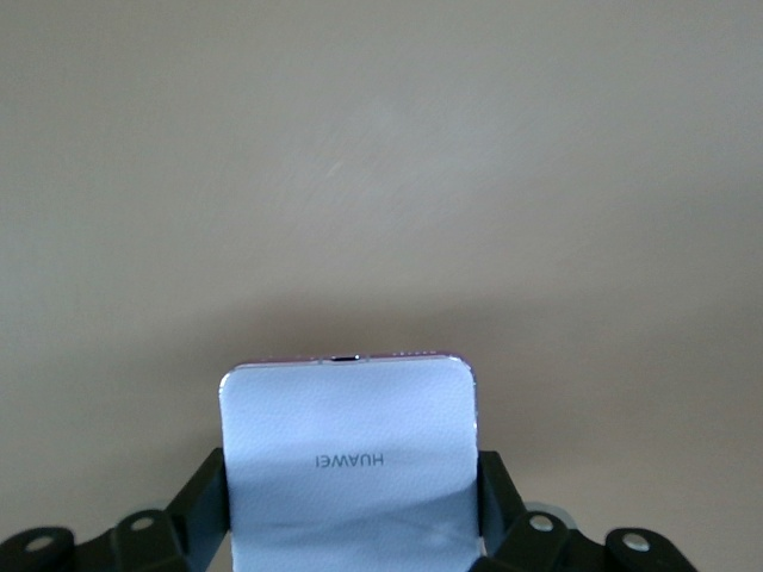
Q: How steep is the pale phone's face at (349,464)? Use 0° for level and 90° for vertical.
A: 7°
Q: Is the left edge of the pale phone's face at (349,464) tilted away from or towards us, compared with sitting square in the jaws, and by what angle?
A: Away by 1°
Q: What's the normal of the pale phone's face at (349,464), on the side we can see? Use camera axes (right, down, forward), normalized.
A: (-0.02, 0.00, -1.00)
